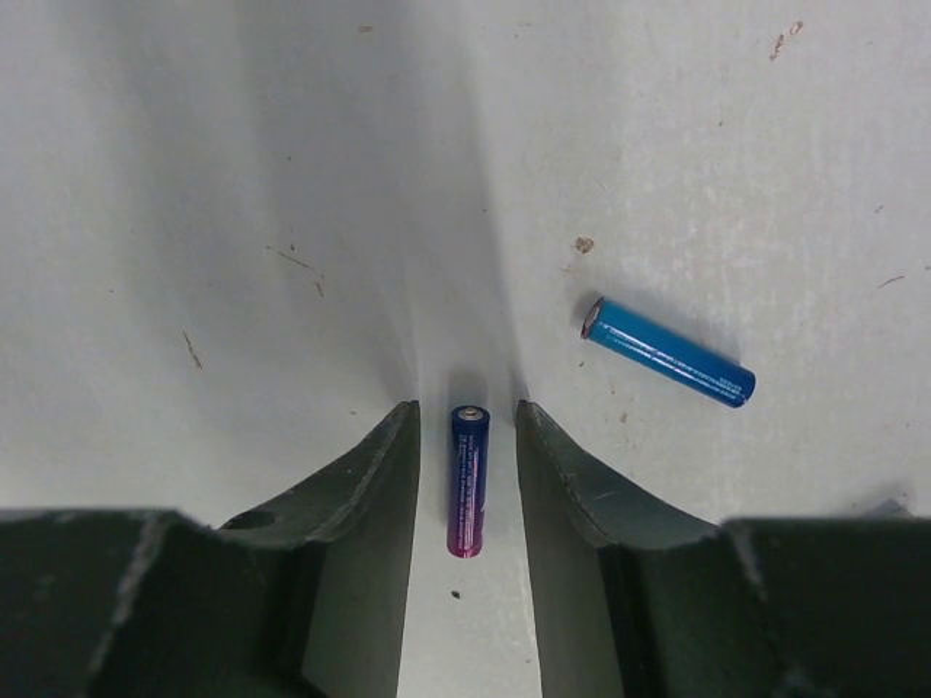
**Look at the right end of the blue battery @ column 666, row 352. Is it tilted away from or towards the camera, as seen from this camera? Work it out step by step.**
Ends: right column 752, row 393; left column 587, row 315
Axis, left to right (right, down, forward): x=0.91, y=0.42, z=0.07
Result: Away from the camera.

